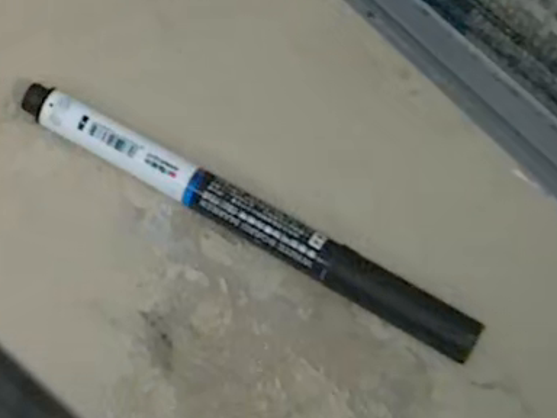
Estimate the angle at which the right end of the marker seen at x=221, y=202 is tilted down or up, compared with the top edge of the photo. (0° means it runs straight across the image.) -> 29° down
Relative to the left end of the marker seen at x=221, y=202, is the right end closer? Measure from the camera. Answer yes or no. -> yes
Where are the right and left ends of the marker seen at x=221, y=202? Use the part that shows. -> x=476, y=343 and x=24, y=93
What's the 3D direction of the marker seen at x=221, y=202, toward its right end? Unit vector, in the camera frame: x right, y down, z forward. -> x=0.88, y=0.46, z=-0.11
